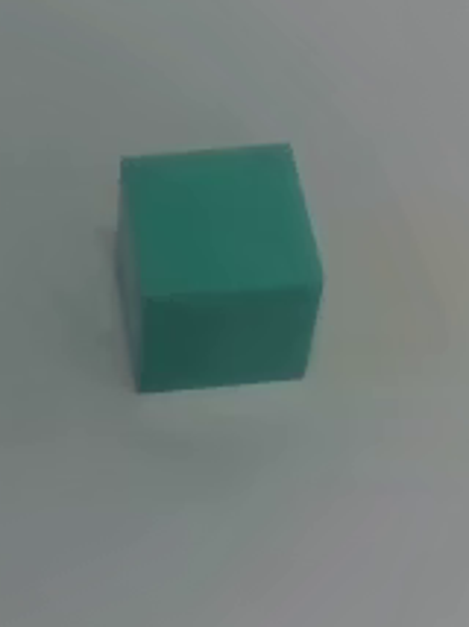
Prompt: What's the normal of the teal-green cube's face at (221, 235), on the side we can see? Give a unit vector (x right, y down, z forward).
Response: [0.06, -0.57, -0.82]

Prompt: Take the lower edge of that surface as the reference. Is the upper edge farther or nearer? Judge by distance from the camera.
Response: Farther.

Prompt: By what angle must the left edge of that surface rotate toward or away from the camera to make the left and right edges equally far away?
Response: Turn it 4 degrees away from the camera.

